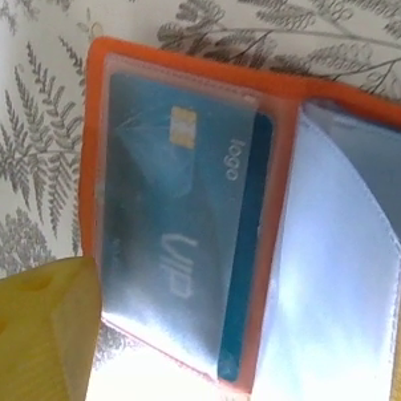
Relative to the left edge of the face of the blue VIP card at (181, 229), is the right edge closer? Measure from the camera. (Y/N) Y
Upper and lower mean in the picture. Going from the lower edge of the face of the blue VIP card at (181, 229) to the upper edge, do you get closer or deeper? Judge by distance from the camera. closer
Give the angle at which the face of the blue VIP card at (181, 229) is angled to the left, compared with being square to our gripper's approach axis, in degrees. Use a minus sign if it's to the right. 34
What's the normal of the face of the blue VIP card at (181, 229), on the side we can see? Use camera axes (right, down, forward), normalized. (-0.58, 0.35, -0.74)
